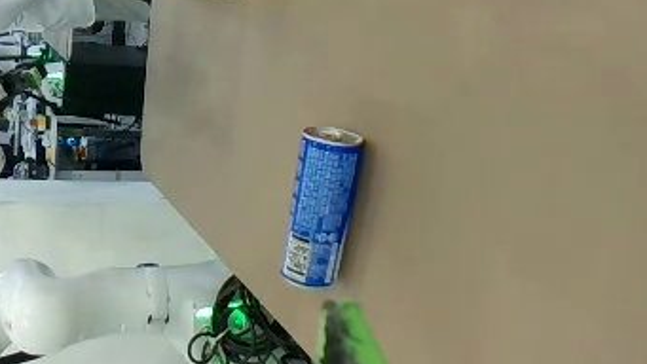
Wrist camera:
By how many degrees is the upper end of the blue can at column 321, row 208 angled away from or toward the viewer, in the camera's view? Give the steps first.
Ends: upper column 334, row 128; lower column 307, row 288
Axis, lower to upper (right, down, forward): (0.15, -0.95, -0.28)
Result: 19 deg toward the viewer

